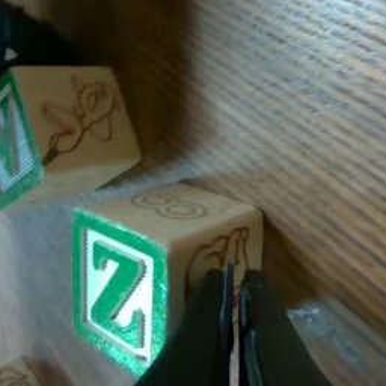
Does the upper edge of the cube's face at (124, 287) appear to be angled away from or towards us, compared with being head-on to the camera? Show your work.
Normal (right, down, forward): x=-0.67, y=0.17, z=-0.72
Result: Towards.

